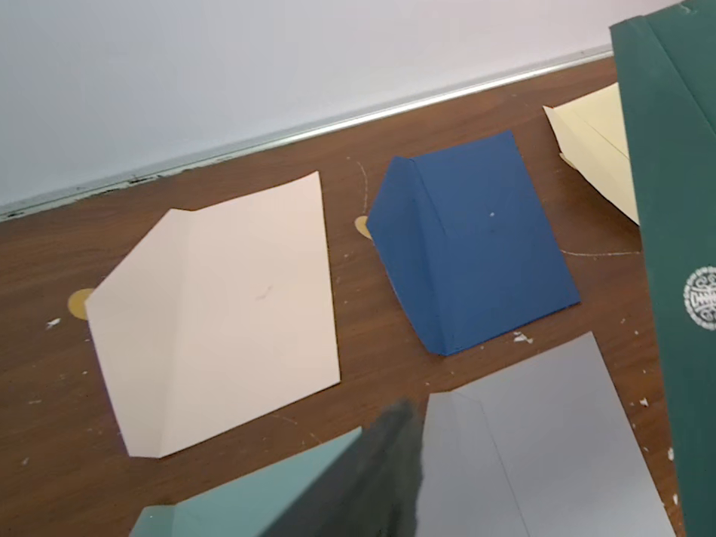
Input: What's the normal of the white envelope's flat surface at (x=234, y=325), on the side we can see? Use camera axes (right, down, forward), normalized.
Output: (-0.29, -0.58, -0.76)
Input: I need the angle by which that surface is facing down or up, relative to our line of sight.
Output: Up by 36°
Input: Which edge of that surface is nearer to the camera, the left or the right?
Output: The right edge
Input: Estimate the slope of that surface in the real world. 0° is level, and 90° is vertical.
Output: 1°
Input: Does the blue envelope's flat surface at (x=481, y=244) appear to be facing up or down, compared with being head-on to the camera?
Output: Up
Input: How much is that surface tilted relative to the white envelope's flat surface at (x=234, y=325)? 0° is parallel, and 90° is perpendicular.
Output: 1°
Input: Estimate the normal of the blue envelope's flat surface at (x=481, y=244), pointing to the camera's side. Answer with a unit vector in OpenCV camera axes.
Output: (-0.30, -0.57, -0.76)
